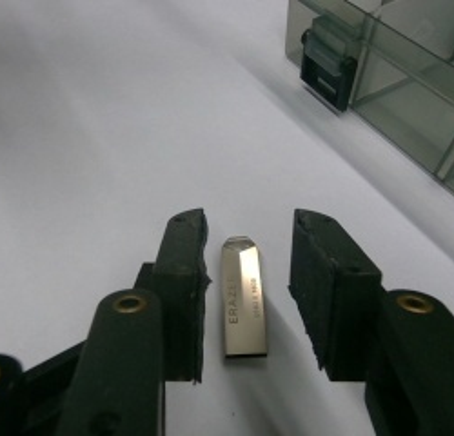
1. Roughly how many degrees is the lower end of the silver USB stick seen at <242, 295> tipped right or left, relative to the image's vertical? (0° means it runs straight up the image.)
right by 3°
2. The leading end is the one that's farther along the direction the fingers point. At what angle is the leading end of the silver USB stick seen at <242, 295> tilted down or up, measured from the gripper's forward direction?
up by 38°
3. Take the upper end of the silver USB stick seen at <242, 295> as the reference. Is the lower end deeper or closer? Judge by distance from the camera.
closer
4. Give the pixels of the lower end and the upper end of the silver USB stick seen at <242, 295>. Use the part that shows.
<245, 356> and <239, 236>
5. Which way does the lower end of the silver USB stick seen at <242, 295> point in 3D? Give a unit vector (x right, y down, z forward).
x=0.02, y=0.83, z=-0.55
